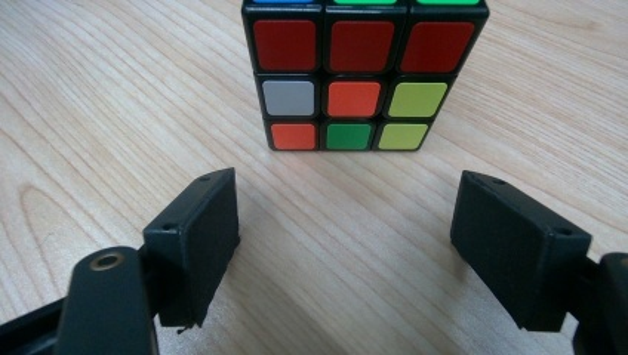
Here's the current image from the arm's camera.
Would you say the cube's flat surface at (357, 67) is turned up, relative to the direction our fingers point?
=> no
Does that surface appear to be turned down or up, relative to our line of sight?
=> down
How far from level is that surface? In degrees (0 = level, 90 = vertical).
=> 90 deg
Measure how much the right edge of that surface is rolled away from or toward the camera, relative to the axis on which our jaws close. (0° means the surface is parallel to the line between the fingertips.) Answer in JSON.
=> {"direction": "none", "degrees": 0}
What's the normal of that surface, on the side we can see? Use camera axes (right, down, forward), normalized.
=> [-0.01, 0.88, -0.48]
